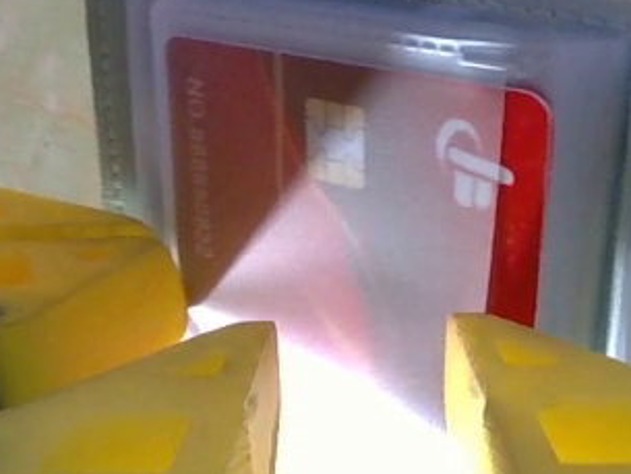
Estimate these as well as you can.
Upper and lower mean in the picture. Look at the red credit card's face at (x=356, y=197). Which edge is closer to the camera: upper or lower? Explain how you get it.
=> Normal (right, down, forward): [-0.55, 0.41, -0.72]
Result: Upper.
